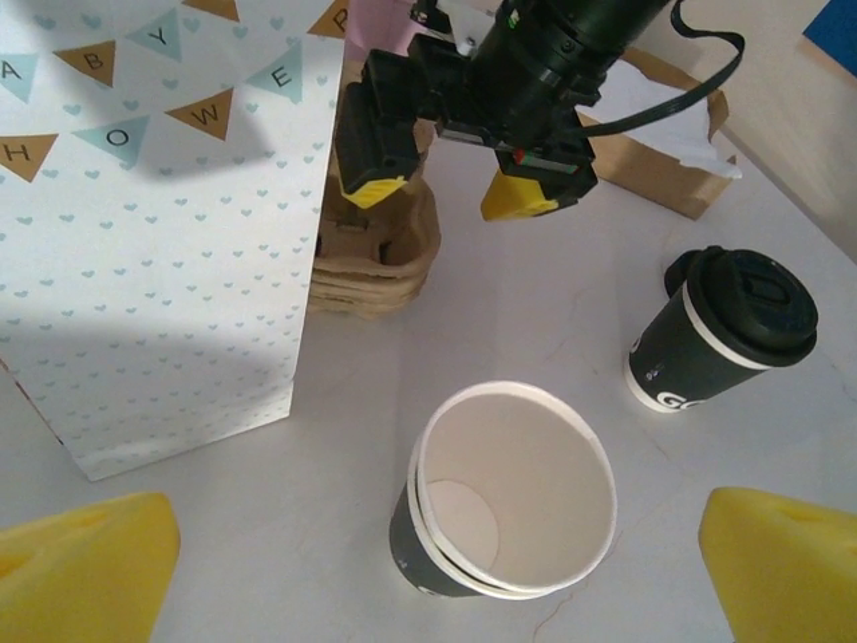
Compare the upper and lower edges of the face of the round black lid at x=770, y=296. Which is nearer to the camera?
the lower edge
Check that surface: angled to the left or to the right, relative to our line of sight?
to the right
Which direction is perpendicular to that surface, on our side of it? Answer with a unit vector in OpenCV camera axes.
(0.28, -0.49, -0.82)
